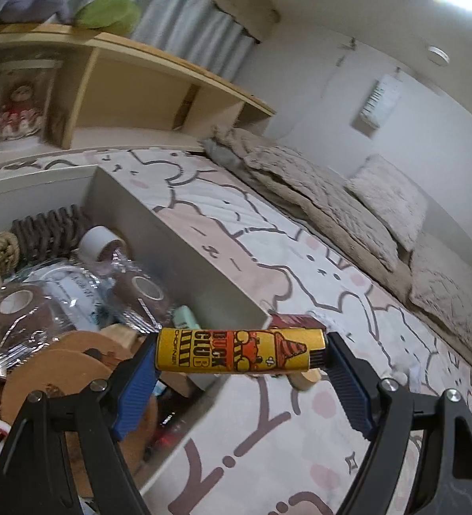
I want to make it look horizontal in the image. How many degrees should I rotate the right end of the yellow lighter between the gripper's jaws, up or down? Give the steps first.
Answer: Ends: right (328, 347); left (154, 352)
Result: turn it down by 2°
